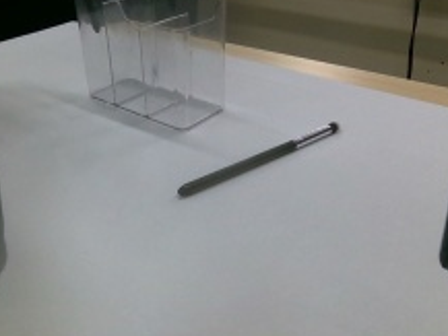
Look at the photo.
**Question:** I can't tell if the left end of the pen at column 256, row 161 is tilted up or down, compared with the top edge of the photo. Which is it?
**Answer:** Down.

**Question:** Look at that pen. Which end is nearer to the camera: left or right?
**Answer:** The left end.

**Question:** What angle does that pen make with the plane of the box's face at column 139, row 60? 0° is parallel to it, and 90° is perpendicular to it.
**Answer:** 75 degrees.

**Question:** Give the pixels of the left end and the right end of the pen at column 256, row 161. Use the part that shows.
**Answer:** column 178, row 193 and column 338, row 127

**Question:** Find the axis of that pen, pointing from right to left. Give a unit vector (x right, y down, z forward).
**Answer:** [-0.79, 0.32, -0.53]

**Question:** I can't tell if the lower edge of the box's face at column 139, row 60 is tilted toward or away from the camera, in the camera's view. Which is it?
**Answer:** Away from the camera.

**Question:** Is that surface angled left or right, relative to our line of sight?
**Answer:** Left.

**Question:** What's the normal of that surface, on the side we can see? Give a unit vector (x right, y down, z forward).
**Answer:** [-0.60, 0.43, -0.68]

